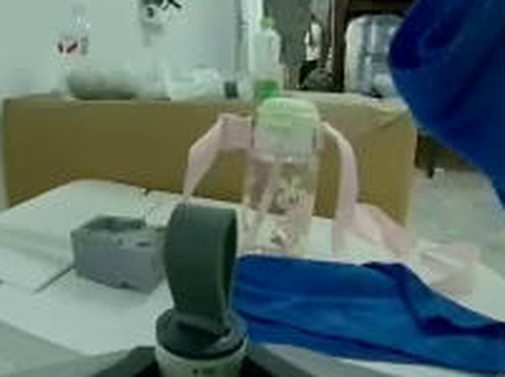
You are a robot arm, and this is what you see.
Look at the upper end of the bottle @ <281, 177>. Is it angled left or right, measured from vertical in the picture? Right
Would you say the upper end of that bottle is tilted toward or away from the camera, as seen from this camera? Toward the camera
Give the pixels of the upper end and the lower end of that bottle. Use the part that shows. <292, 98> and <269, 256>
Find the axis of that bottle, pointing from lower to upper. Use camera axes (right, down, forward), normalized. [0.13, -0.96, -0.26]
